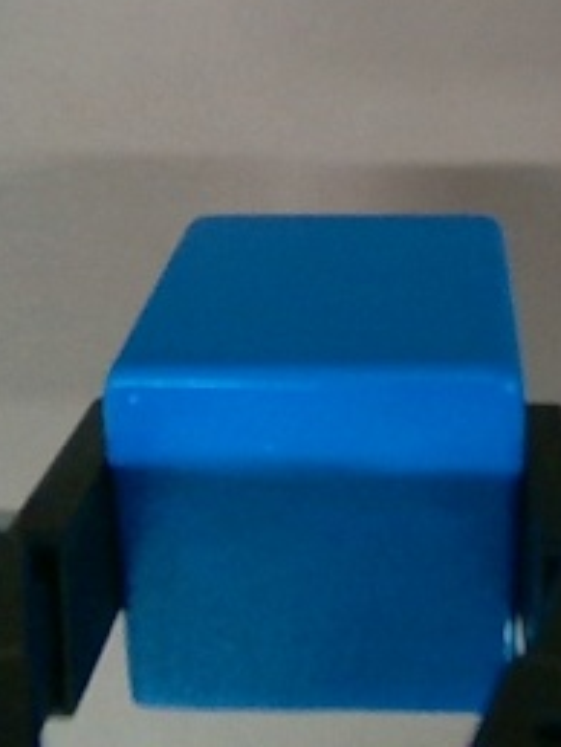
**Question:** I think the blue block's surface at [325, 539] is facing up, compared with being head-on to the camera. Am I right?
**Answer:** No

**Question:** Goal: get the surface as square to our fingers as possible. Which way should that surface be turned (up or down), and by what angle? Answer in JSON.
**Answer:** {"turn": "up", "degrees": 4}

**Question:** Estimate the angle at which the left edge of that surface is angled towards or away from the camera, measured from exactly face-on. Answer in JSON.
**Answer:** {"direction": "away", "degrees": 7}

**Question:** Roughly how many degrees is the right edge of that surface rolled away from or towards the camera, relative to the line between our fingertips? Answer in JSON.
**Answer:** {"direction": "towards", "degrees": 3}

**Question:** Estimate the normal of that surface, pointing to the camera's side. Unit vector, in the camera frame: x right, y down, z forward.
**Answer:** [-0.14, 0.45, -0.88]

